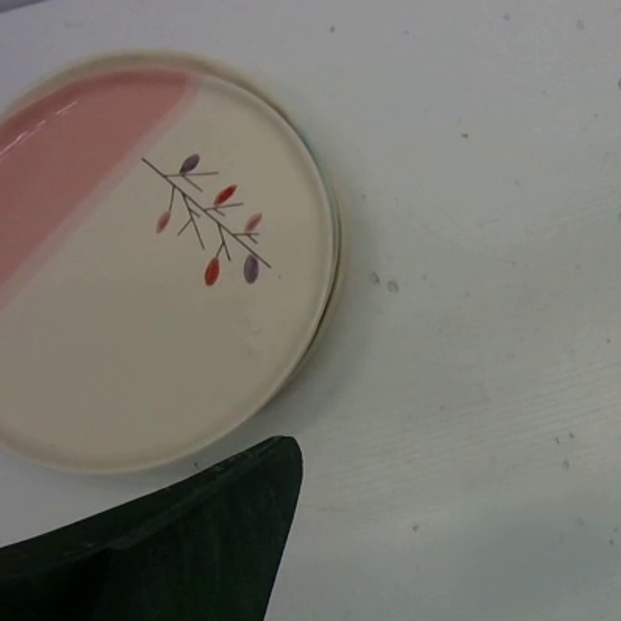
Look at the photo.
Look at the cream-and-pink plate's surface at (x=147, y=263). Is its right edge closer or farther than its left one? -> Closer
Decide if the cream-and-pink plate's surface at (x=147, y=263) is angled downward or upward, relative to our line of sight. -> Upward
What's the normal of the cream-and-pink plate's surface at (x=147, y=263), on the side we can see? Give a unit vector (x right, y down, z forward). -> (-0.36, -0.21, -0.91)
